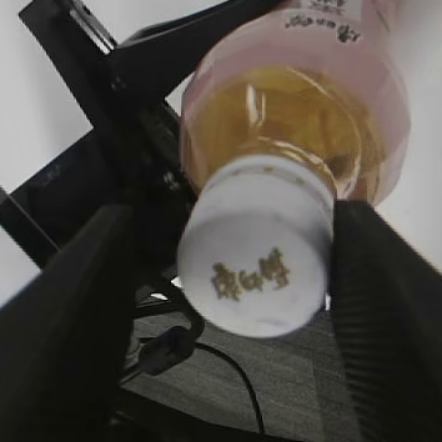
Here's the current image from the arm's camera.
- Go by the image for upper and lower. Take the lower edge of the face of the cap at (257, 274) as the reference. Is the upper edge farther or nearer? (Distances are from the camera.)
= nearer
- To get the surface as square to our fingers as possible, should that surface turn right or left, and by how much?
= turn it right by 16 degrees
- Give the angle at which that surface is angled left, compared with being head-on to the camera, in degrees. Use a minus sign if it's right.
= 13
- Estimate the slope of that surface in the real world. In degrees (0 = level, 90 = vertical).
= 26 degrees
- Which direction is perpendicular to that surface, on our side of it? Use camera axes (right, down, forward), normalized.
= x=-0.27, y=0.32, z=-0.91
